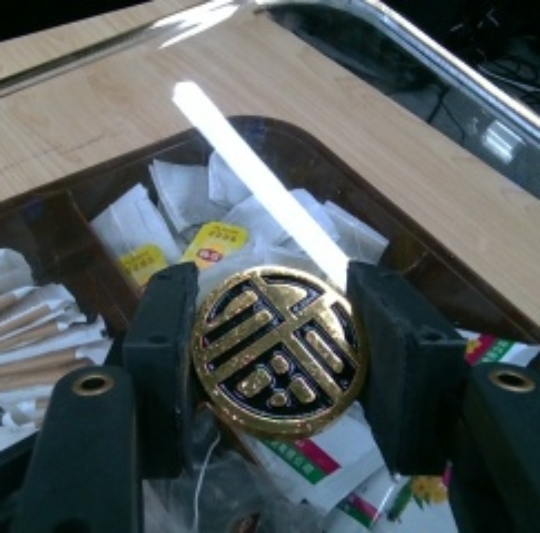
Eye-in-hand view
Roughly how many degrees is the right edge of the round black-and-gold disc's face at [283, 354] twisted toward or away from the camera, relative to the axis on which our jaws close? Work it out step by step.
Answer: Normal (right, down, forward): (0.06, -0.52, -0.85)
Line between the fingertips: (1.00, 0.01, 0.09)
Result: Toward the camera by 1°
